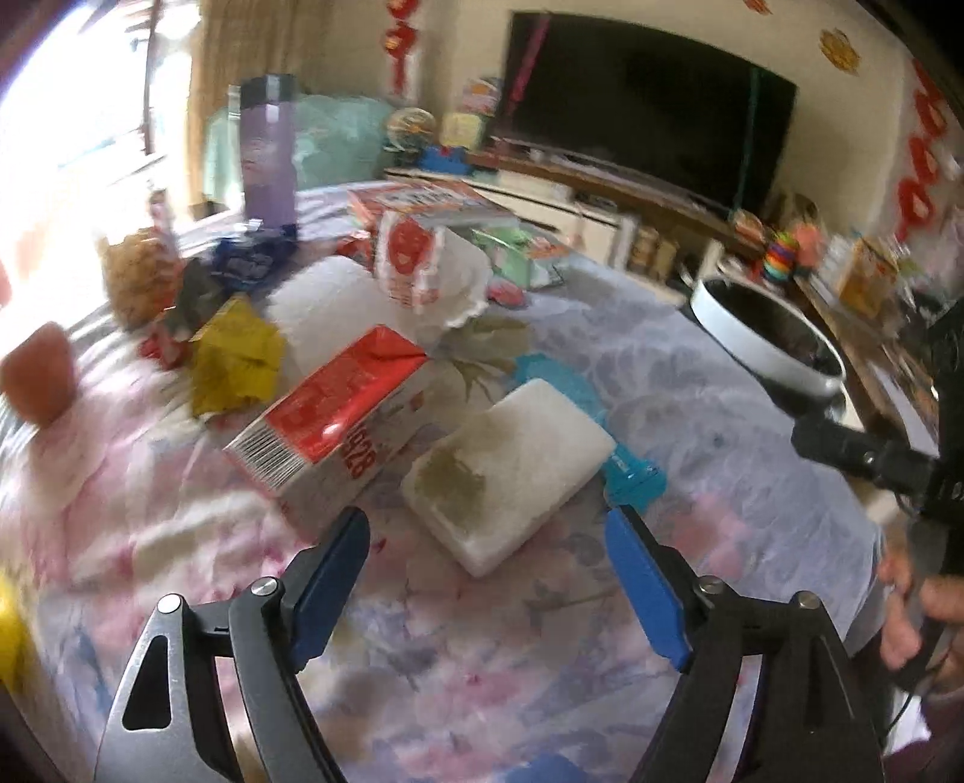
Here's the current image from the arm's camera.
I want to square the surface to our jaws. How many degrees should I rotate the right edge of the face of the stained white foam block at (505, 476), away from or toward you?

Turn it toward me by 3 degrees

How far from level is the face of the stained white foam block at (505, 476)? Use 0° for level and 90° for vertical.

8 degrees

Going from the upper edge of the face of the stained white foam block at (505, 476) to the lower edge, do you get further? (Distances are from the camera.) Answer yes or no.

No

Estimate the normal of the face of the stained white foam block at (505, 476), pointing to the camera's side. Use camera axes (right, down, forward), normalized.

[0.06, -0.61, -0.79]

